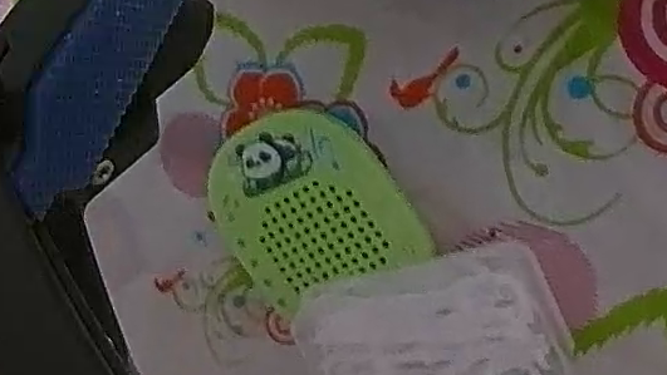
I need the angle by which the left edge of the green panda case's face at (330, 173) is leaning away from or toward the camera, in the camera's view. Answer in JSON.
{"direction": "away", "degrees": 21}
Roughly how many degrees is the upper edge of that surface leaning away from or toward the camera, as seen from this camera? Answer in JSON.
{"direction": "toward", "degrees": 7}
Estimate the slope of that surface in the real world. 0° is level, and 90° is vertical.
0 deg
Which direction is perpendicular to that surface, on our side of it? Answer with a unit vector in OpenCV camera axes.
x=-0.35, y=0.13, z=-0.93
